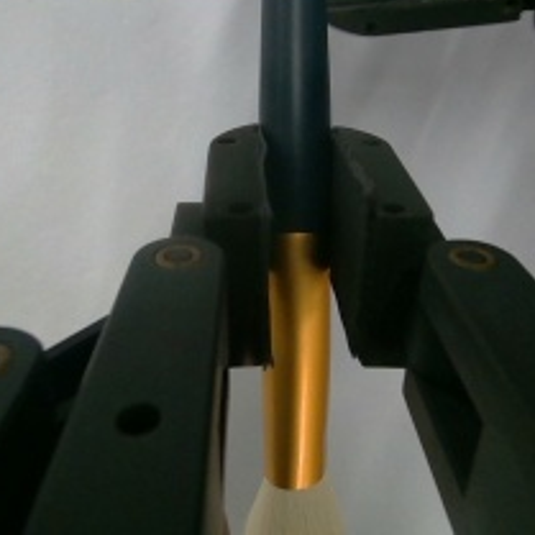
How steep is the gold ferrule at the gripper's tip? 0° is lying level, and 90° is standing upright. 2 degrees.
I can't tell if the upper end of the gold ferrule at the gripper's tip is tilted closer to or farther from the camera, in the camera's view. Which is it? Closer.
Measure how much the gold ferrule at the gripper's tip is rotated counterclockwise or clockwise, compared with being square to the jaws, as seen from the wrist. 0 degrees.
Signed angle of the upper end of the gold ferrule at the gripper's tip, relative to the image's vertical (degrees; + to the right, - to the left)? 0
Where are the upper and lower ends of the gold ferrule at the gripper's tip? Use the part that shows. [298, 234] and [297, 488]
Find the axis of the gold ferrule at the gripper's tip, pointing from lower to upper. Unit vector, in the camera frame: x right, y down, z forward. (0.00, -0.97, -0.23)
